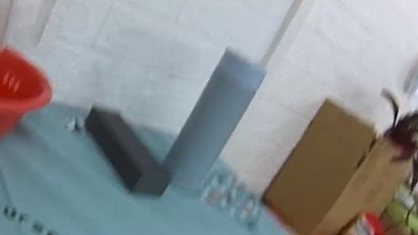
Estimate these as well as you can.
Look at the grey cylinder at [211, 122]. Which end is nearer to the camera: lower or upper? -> The upper end.
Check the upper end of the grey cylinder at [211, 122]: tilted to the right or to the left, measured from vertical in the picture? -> To the right.
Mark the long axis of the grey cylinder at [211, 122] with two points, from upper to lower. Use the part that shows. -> [247, 59] and [174, 184]
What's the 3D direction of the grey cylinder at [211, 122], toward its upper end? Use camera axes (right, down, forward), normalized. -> [0.50, -0.84, -0.23]
